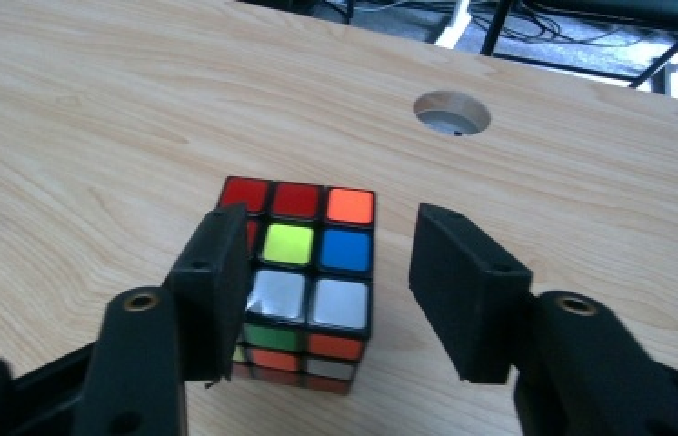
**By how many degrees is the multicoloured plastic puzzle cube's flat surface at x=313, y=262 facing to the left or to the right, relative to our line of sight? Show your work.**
Normal (right, down, forward): x=0.05, y=-0.60, z=-0.80
Result: 0°

